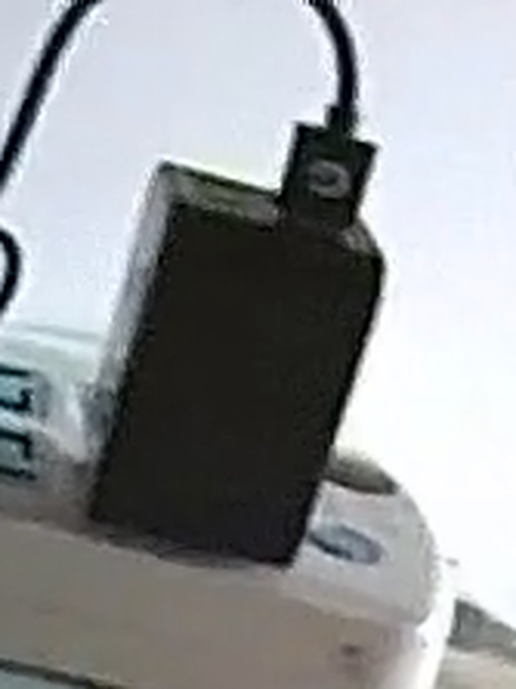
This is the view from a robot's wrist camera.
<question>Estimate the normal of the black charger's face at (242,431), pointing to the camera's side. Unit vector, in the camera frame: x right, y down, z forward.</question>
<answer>(0.09, 0.28, -0.96)</answer>
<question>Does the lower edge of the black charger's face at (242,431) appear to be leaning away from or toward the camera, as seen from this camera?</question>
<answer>away from the camera</answer>
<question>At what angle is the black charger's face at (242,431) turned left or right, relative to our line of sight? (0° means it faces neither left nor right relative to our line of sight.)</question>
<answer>5 degrees right</answer>
